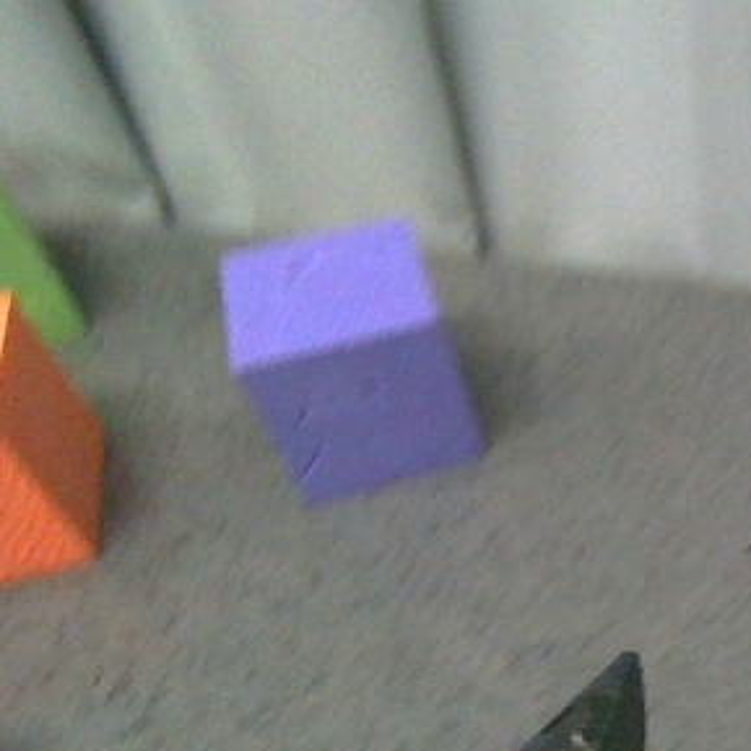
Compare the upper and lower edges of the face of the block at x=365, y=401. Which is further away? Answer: the lower edge
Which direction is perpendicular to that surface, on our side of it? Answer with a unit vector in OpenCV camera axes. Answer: [0.14, 0.62, -0.77]
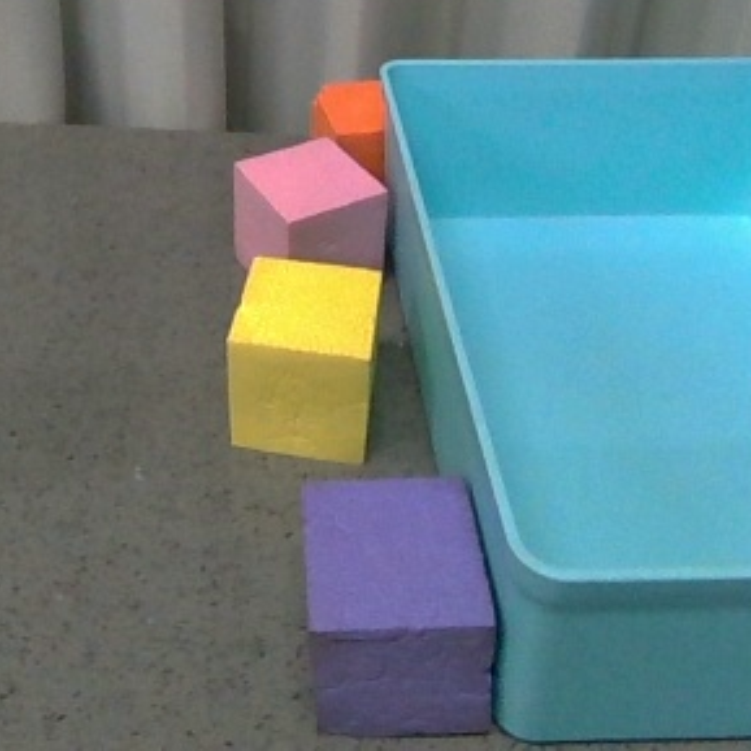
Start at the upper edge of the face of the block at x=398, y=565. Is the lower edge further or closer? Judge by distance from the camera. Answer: closer
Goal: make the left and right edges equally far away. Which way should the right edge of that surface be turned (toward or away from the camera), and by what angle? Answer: turn it toward the camera by 7°
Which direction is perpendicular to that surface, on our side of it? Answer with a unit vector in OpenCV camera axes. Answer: [0.08, -0.70, -0.71]
